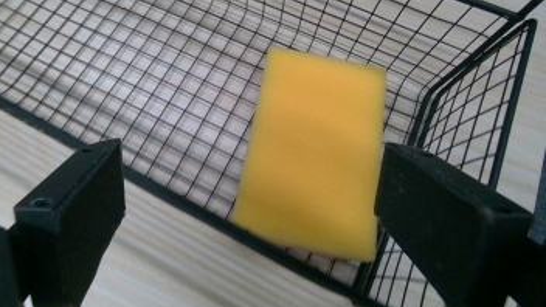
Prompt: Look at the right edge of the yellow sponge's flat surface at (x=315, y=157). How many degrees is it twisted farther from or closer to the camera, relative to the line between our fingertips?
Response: 3° closer

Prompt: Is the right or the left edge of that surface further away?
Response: Right

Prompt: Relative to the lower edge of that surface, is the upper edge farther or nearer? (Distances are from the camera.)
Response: Farther

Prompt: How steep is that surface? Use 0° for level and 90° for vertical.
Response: 1°

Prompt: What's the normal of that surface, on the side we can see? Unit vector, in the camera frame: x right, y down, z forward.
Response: [0.12, -0.30, -0.95]

